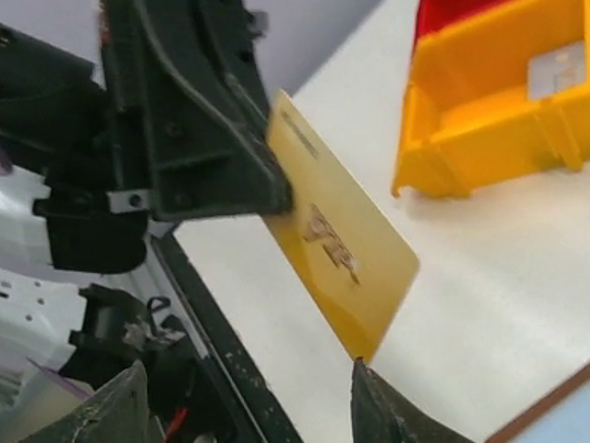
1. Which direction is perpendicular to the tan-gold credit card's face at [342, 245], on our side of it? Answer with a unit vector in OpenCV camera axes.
[-0.85, 0.12, -0.51]
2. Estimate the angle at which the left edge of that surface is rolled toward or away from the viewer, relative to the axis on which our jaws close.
away from the viewer by 61 degrees
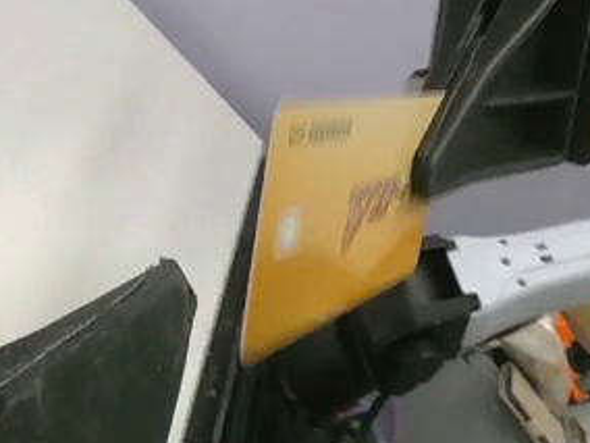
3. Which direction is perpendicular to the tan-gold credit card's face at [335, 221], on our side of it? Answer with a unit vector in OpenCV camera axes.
[0.63, 0.35, -0.69]
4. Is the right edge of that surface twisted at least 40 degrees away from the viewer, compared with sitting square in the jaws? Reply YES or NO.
YES
